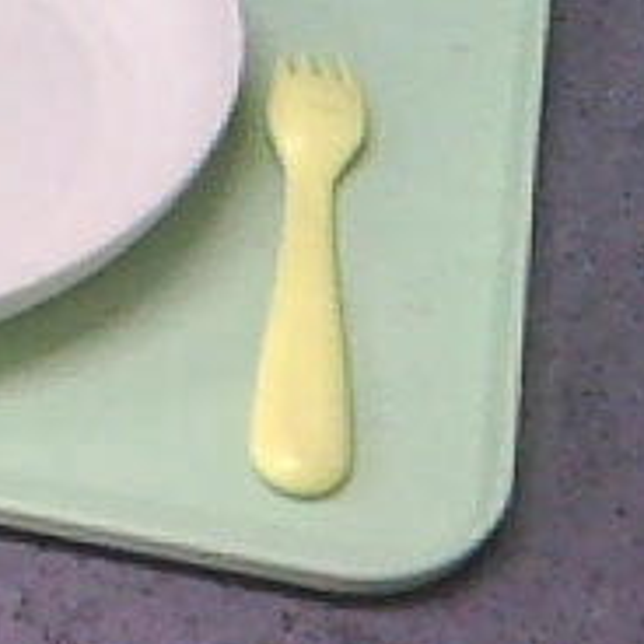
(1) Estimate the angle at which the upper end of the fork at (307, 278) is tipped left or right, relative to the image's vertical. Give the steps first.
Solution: Ends: upper (319, 57); lower (296, 495)
Result: 3 deg right
